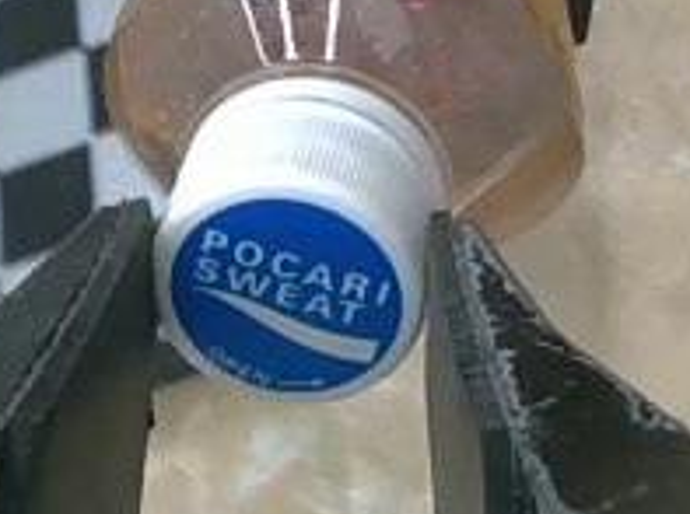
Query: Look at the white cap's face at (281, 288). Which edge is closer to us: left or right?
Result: the right edge
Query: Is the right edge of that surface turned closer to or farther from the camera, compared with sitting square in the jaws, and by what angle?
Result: closer to the camera by 6 degrees
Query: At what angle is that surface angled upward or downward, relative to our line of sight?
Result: downward by 34 degrees
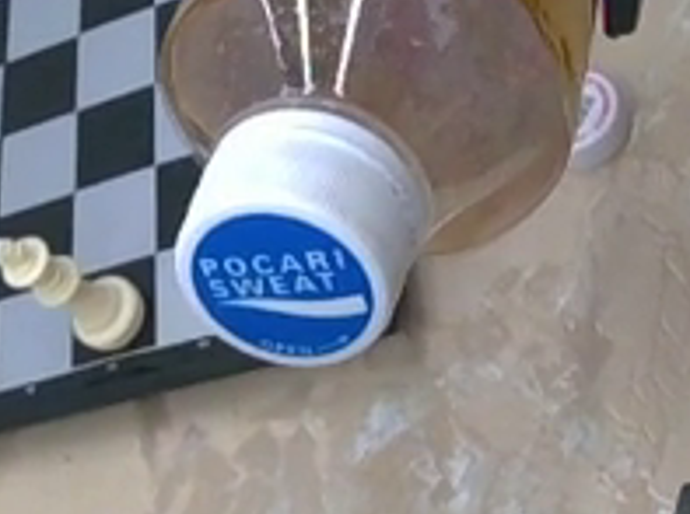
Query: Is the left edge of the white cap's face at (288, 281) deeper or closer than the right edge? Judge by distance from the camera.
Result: deeper
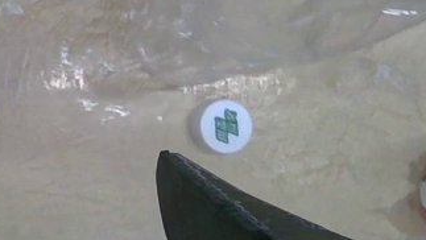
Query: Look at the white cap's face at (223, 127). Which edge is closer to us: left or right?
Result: the left edge
